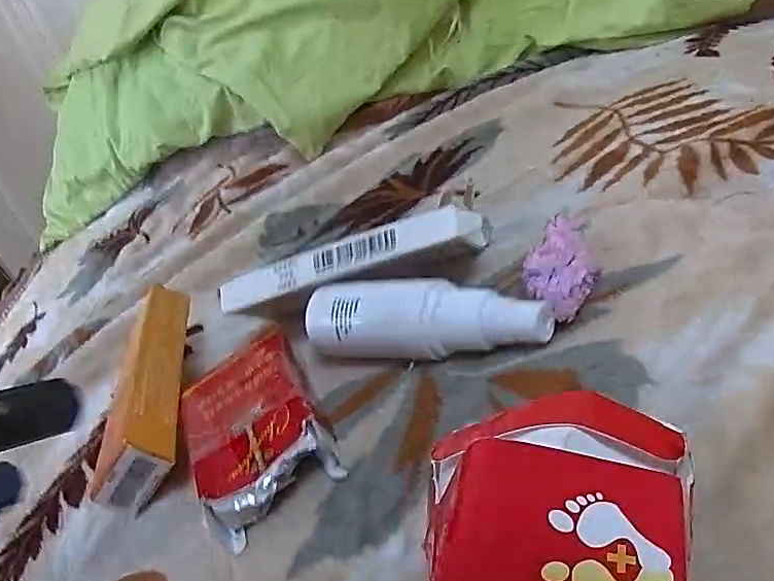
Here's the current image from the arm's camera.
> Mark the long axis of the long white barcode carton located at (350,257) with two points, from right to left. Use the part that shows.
(483,218) and (220,303)
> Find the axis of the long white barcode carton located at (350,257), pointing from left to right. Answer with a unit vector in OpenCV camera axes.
[0.91, -0.25, -0.33]
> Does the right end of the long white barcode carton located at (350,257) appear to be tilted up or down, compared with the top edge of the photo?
up
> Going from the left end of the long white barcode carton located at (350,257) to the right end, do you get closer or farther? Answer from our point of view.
closer
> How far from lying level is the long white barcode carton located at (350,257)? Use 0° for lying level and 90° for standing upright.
2 degrees
